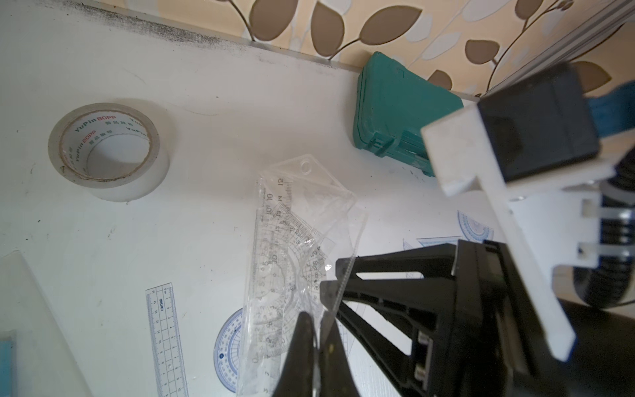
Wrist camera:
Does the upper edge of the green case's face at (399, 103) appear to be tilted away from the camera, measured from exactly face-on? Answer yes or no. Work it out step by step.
Normal (right, down, forward): x=0.35, y=-0.28, z=-0.89
Result: yes
